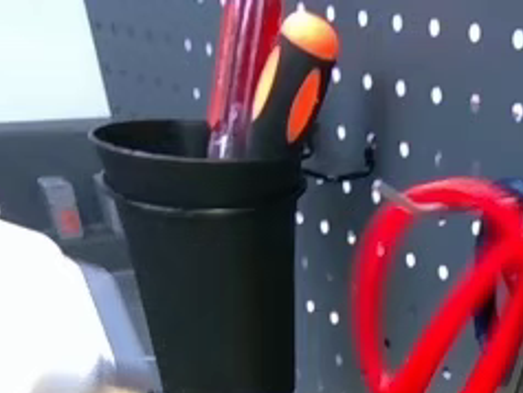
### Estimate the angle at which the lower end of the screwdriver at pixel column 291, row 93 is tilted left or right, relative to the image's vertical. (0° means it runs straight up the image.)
Left by 22 degrees.

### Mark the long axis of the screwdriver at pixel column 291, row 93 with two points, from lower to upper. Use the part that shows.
column 261, row 164 and column 321, row 19

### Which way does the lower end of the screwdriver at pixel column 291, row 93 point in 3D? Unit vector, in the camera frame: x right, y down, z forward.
[-0.41, 0.89, 0.19]

